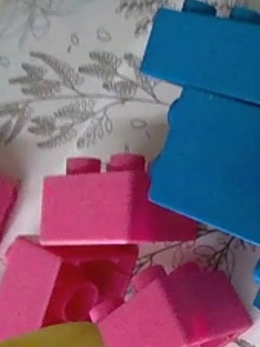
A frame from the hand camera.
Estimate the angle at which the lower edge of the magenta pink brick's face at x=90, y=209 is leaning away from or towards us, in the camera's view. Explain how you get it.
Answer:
Normal (right, down, forward): (-0.64, -0.08, -0.76)
Result: Towards by 3 degrees.
